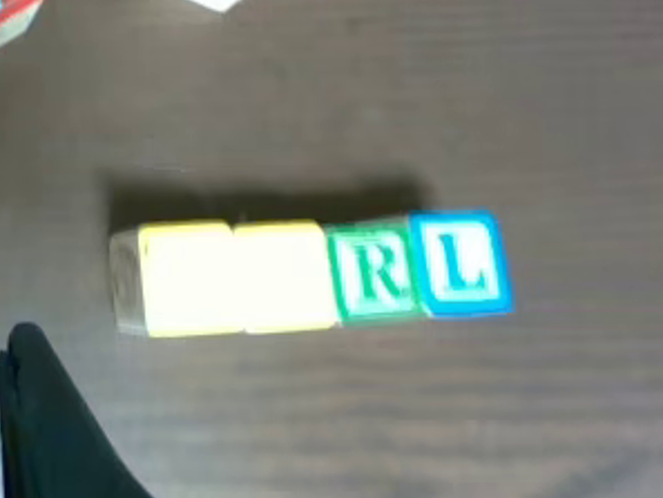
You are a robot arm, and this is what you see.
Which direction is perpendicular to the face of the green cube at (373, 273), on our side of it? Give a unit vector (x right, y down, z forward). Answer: [0.54, -0.07, -0.84]
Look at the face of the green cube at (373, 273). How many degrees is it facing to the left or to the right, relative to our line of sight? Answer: 35 degrees to the right
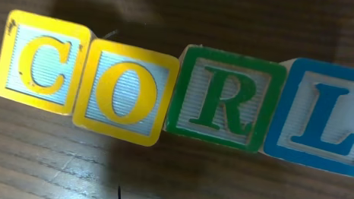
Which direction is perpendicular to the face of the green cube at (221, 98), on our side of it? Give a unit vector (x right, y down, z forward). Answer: [0.11, 0.00, -0.99]
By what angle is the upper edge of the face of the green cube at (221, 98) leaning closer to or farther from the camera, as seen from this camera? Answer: 0 degrees
